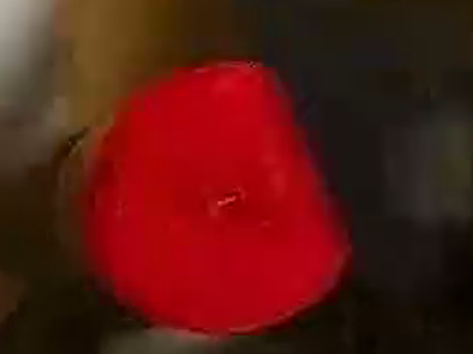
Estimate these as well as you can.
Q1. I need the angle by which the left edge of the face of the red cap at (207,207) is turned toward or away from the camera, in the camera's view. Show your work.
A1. Normal (right, down, forward): (0.15, -0.02, -0.99)
Result: toward the camera by 7°

